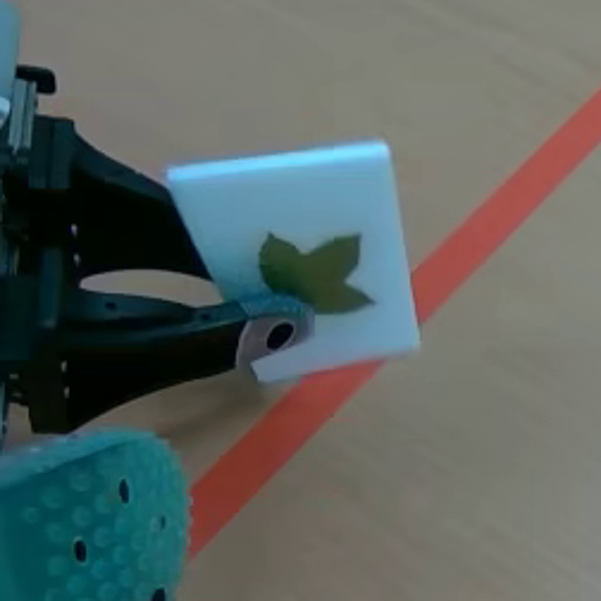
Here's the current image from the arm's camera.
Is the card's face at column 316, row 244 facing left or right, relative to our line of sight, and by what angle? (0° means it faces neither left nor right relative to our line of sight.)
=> right by 4°
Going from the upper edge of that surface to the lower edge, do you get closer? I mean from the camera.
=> nope
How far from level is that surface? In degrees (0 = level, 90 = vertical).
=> 84°
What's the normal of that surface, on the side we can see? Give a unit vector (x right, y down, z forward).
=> [0.05, 0.67, -0.74]
